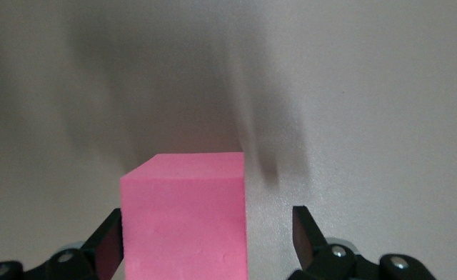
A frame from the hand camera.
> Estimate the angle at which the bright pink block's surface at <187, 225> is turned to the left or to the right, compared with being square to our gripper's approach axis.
1 degree left
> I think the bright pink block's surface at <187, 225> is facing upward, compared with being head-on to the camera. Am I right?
no
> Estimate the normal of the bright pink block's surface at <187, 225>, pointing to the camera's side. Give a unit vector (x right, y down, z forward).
(-0.02, 0.14, -0.99)
